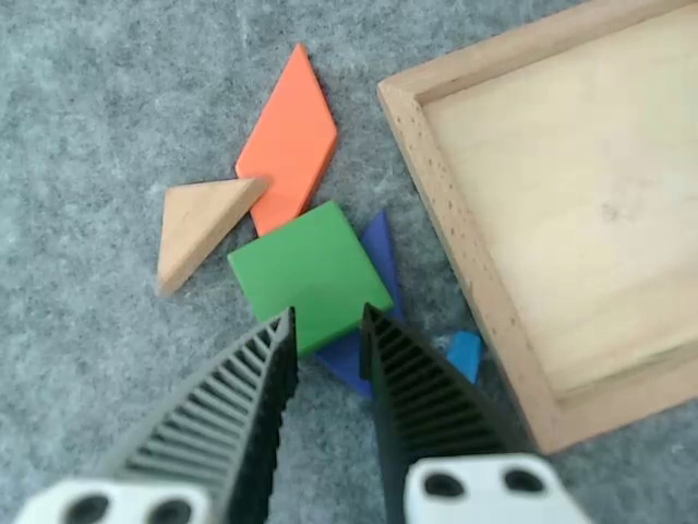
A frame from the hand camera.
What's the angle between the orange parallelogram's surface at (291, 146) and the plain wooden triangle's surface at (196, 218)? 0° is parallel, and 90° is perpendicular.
13°
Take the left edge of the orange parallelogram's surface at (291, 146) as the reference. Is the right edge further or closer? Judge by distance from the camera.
closer
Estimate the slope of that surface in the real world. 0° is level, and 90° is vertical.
2°
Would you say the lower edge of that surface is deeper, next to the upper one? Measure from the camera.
no
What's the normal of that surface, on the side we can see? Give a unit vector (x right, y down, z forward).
[-0.10, -0.22, -0.97]
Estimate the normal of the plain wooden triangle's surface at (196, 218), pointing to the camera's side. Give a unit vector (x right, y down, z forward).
[-0.31, -0.26, -0.91]
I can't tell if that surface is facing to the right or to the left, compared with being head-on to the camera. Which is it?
to the left
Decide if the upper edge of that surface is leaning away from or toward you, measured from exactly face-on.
away from me
